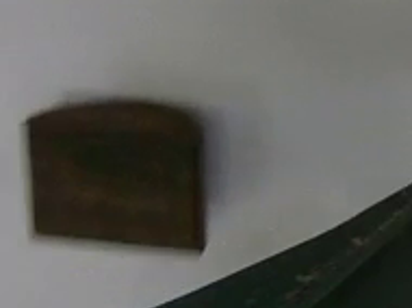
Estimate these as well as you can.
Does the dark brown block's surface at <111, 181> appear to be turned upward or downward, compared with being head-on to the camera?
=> down
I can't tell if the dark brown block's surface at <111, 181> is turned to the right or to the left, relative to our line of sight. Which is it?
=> left
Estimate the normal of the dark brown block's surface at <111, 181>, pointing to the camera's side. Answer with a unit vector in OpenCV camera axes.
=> [-0.41, 0.40, -0.82]
